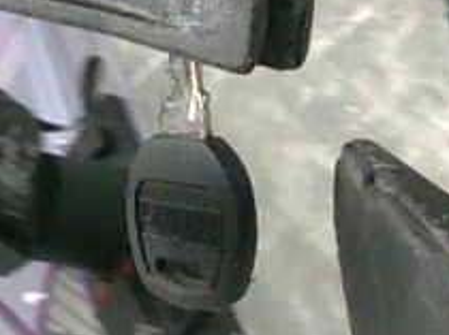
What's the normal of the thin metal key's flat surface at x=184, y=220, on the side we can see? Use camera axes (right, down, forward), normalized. (-0.67, 0.20, -0.72)
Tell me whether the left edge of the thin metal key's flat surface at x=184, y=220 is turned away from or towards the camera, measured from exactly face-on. away
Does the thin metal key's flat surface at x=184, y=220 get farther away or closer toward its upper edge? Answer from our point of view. closer
